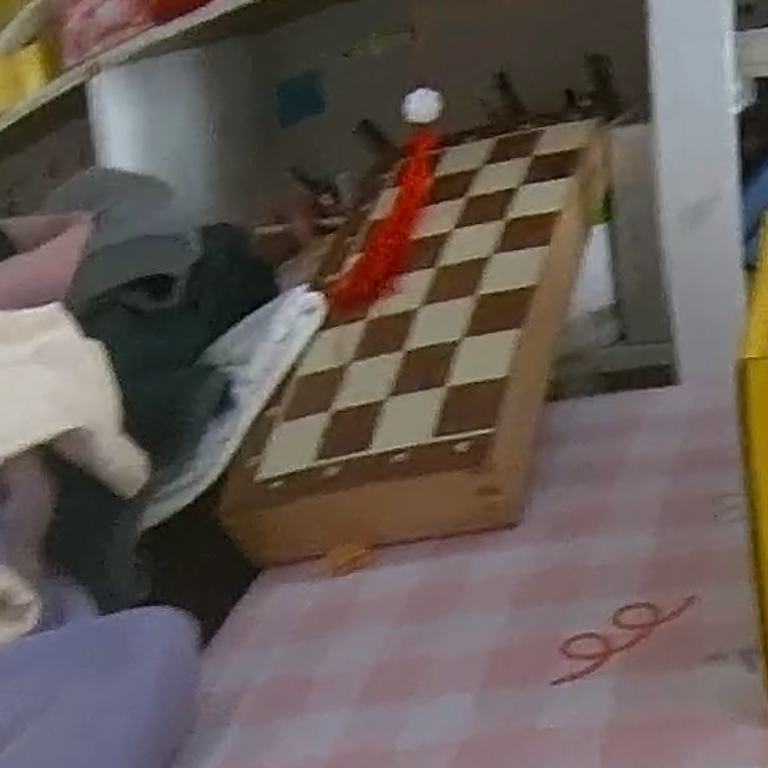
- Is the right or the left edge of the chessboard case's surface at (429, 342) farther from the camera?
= The left edge
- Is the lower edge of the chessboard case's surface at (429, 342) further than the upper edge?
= Nope
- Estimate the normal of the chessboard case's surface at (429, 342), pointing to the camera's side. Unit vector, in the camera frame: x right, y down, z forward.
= x=-0.40, y=-0.68, z=-0.61
